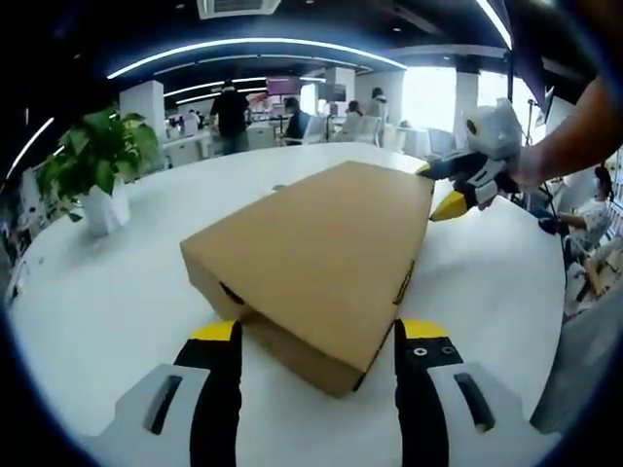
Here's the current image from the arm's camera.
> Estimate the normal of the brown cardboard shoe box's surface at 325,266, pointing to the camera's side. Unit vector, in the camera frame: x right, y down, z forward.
[-0.01, -0.82, -0.57]
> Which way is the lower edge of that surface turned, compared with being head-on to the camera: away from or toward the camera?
toward
